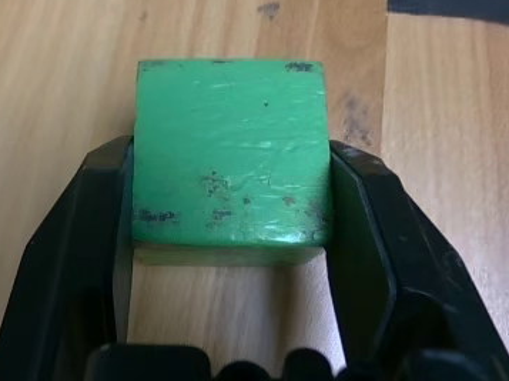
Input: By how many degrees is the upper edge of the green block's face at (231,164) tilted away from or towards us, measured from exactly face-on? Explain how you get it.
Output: Normal (right, down, forward): [0.09, -0.25, -0.96]
Result: away by 17 degrees
